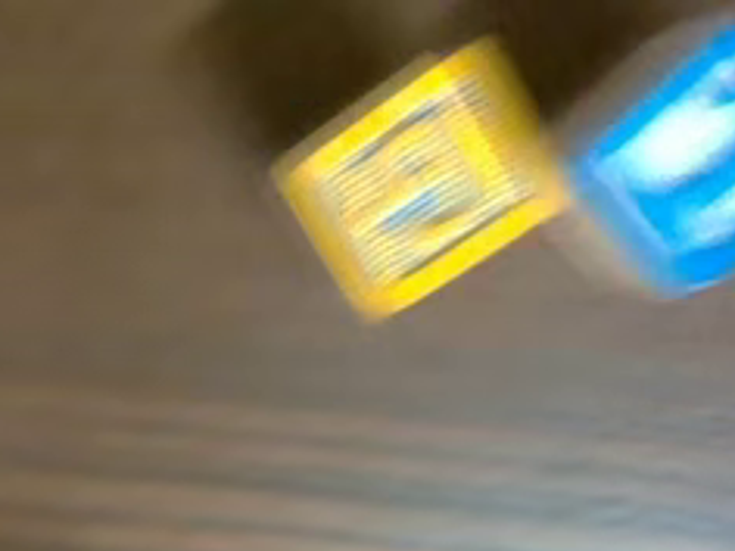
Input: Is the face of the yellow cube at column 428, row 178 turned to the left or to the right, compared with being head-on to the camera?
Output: Right
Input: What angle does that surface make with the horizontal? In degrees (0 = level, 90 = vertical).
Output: 1 degree
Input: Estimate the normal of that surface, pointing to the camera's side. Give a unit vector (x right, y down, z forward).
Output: x=0.21, y=0.14, z=-0.97
